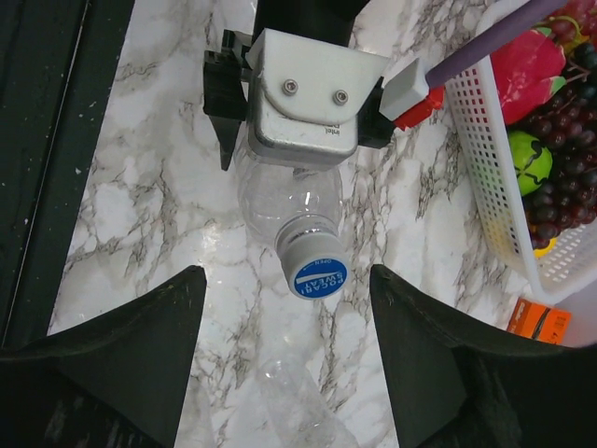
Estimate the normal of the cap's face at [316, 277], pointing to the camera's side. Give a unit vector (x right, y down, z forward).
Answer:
(0.23, 0.57, -0.79)
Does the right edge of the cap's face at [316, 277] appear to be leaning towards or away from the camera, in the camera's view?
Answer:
Away.
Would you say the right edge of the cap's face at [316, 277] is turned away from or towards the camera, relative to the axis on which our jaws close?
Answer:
Away.
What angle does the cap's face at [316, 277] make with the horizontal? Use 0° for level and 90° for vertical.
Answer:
26 degrees.
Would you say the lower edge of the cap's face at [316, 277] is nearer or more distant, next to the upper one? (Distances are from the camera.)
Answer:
More distant.
